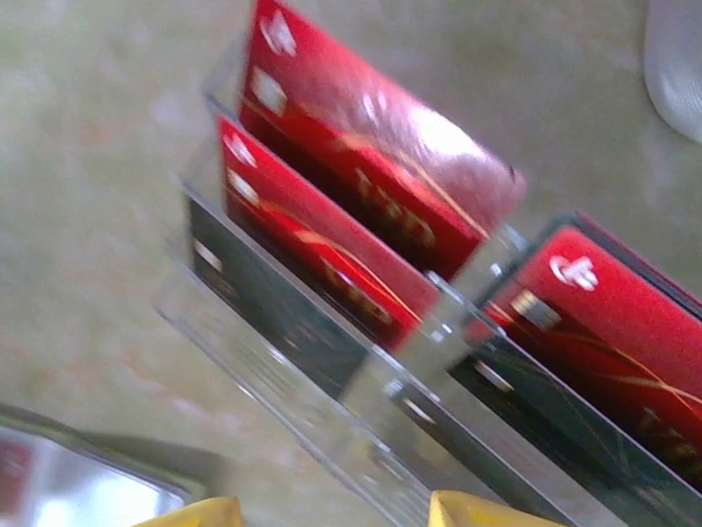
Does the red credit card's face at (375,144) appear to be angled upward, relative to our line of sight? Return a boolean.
False
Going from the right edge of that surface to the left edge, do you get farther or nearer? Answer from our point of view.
Farther
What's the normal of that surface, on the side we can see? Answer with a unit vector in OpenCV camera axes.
[-0.56, 0.49, -0.67]
